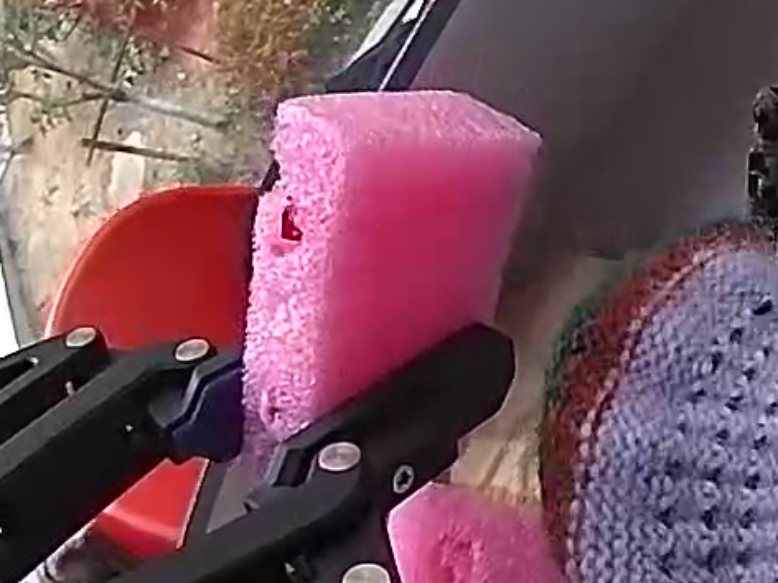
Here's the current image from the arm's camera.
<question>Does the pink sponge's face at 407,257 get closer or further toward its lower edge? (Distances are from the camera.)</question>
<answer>Further</answer>
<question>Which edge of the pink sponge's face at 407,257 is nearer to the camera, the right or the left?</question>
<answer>Left</answer>
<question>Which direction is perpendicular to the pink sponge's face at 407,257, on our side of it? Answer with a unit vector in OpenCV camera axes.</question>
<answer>(0.52, 0.39, -0.76)</answer>
